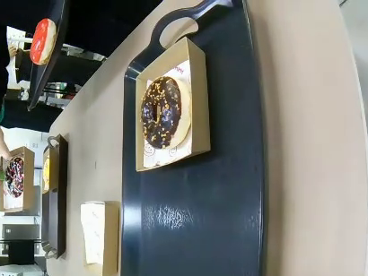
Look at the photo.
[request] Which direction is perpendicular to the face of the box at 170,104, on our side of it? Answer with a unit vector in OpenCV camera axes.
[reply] (-0.77, -0.13, -0.63)
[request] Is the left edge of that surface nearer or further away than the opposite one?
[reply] Further away.
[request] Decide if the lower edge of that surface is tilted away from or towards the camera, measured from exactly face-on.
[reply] Towards.
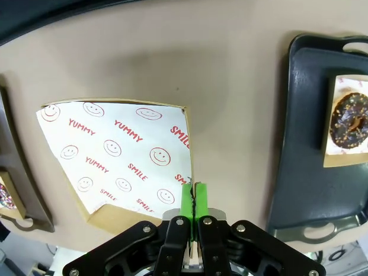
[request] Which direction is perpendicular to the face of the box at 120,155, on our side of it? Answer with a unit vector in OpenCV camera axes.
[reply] (-0.20, 0.49, -0.85)
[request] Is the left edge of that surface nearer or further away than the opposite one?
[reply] Further away.
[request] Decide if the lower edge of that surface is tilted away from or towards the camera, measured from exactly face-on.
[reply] Away.
